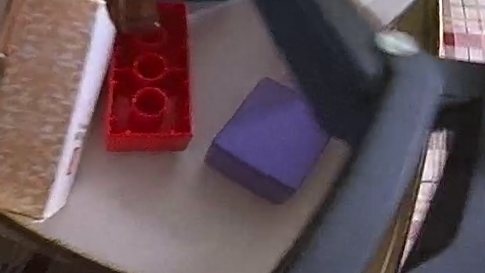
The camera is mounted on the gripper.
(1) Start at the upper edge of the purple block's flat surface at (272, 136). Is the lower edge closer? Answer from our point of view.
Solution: Yes
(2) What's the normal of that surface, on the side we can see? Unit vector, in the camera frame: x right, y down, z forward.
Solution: [0.20, -0.38, -0.90]
